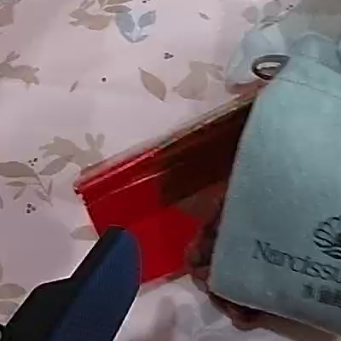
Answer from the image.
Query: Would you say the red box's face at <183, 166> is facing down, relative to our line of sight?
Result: yes
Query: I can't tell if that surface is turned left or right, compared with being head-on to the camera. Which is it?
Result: right
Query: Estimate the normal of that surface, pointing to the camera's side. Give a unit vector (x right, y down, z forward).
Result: x=0.15, y=0.43, z=-0.89
